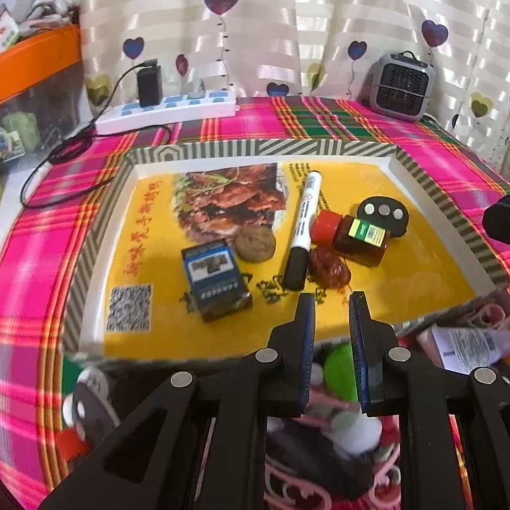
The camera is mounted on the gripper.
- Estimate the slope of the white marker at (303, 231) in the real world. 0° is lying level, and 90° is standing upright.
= 2°.
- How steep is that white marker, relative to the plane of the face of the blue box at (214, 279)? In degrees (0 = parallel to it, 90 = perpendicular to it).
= 1°.
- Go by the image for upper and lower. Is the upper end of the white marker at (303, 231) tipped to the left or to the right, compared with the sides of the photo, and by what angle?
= 10° to the right.
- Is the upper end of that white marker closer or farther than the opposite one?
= Farther.
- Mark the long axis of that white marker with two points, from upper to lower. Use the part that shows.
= (314, 170) and (293, 291)
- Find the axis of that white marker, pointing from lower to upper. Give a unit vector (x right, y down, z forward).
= [0.23, -0.75, 0.62]
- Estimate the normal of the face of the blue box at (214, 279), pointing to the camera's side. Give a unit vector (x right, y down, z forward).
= [-0.04, -0.63, -0.78]
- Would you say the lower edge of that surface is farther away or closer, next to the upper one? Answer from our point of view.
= Closer.
